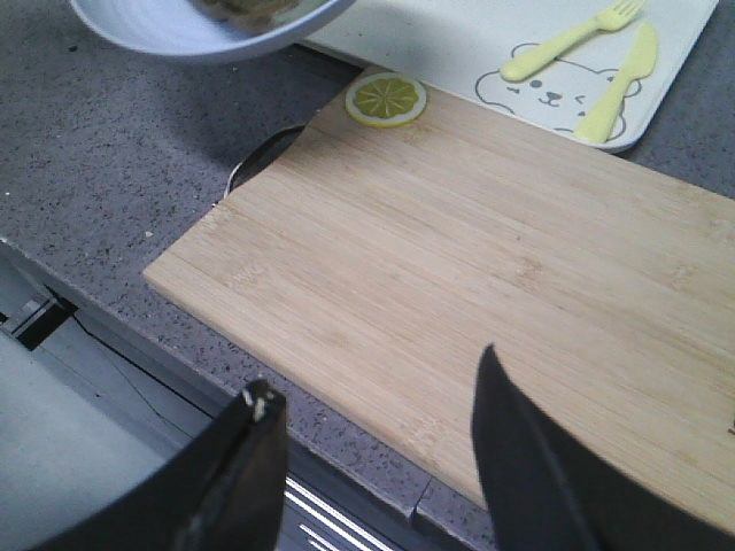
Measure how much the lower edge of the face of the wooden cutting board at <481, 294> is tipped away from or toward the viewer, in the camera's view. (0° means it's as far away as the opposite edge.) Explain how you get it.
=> Normal (right, down, forward): (-0.03, -0.57, -0.82)
Result: toward the viewer by 34 degrees
